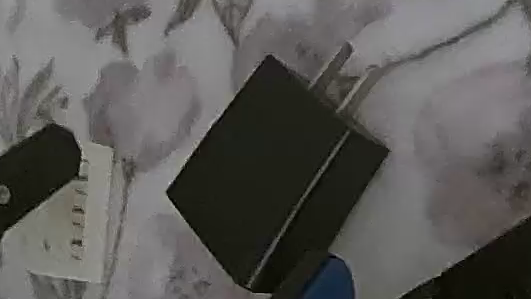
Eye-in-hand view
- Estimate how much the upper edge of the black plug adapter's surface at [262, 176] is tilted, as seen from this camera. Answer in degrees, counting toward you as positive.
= -14
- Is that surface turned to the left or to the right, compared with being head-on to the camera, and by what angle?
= 34° to the left
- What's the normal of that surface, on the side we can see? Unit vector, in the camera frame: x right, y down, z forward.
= (-0.54, -0.25, -0.80)
